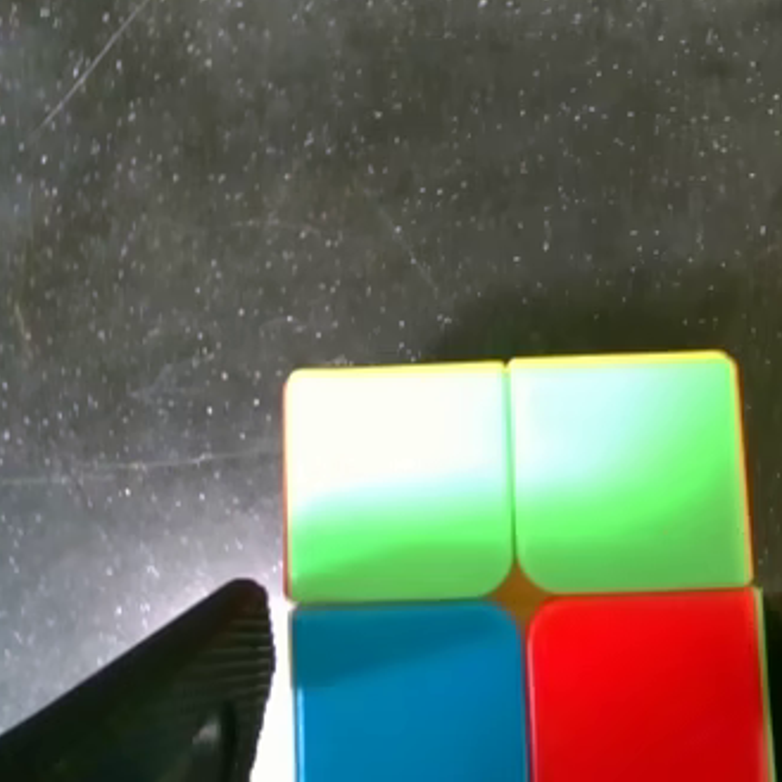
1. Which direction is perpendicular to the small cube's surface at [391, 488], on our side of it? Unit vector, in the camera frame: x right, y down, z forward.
(-0.19, -0.11, -0.98)
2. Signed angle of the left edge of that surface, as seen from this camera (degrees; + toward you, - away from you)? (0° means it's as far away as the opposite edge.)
-11
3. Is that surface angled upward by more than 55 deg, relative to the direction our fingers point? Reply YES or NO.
NO
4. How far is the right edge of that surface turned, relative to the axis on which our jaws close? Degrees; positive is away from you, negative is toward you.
-2
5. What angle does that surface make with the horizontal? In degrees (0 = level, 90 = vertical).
1 deg
